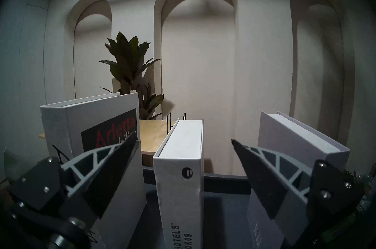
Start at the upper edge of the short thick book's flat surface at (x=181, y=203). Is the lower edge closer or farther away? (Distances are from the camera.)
farther away
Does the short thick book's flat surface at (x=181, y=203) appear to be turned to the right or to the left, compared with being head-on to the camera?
left
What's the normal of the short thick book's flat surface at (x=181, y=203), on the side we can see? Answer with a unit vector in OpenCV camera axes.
[-0.10, 0.29, -0.95]
